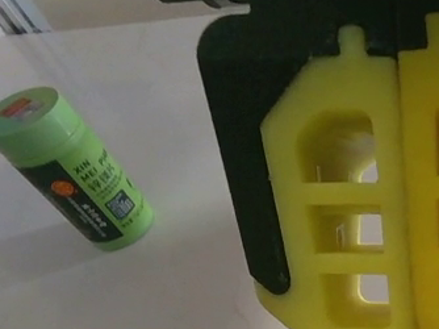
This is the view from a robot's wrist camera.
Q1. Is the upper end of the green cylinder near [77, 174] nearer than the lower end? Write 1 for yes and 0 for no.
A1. 1

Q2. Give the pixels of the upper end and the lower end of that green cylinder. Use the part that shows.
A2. [9, 96] and [135, 240]

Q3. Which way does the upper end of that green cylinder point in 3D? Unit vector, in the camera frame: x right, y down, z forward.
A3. (-0.39, -0.74, -0.55)

